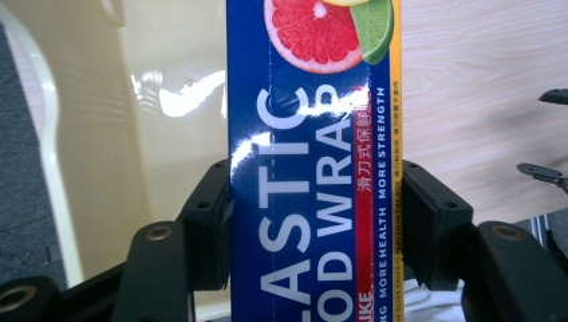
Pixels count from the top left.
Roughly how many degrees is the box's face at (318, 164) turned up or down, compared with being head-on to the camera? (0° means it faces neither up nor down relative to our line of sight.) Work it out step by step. Normal (right, down, forward): x=0.04, y=-0.01, z=-1.00
Result: 0°
